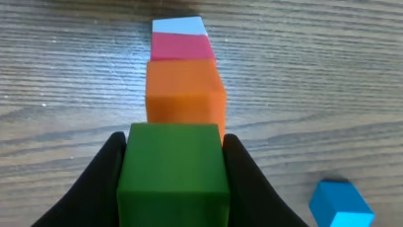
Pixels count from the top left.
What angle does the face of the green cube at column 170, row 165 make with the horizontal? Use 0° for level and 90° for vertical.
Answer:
82 deg
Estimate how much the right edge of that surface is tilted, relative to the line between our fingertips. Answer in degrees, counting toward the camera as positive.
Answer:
2
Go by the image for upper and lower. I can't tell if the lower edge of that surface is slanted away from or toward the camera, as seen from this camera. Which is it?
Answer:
toward
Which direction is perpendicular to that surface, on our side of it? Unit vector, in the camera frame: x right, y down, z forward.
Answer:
x=0.04, y=-0.75, z=-0.66
